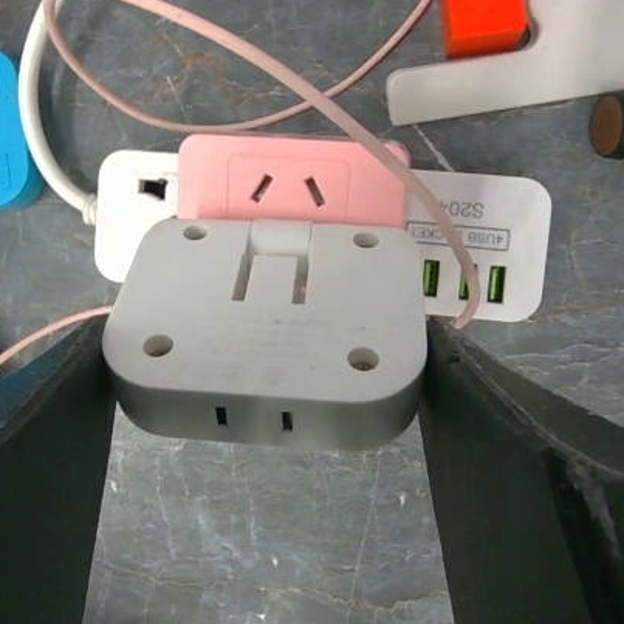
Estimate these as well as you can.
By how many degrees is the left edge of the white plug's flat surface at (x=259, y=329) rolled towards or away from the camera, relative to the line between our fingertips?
2 deg away
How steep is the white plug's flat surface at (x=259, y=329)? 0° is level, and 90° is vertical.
50 deg
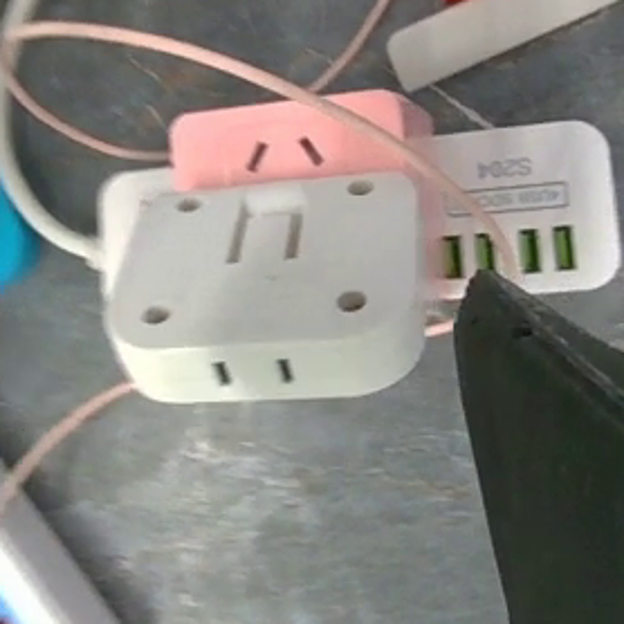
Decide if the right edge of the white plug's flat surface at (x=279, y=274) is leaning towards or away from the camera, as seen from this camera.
Towards
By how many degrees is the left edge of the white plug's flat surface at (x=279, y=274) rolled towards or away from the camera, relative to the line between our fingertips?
11 deg away
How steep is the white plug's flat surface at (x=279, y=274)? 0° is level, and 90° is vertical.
46 deg
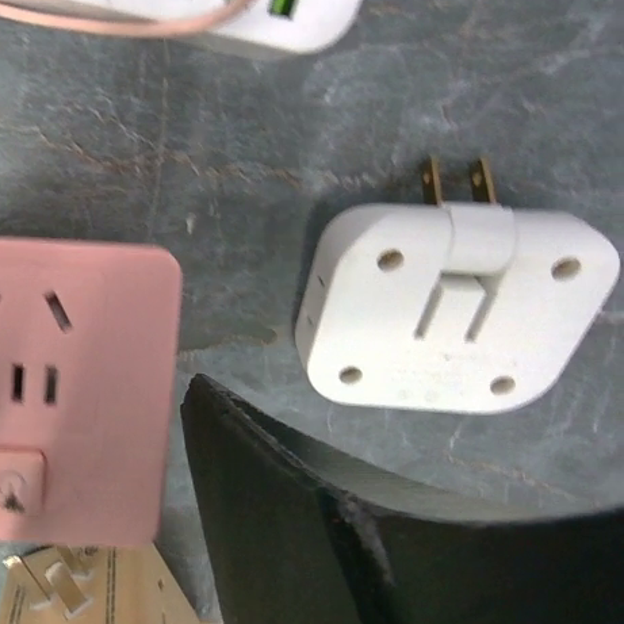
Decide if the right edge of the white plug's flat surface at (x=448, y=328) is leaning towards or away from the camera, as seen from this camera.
Away
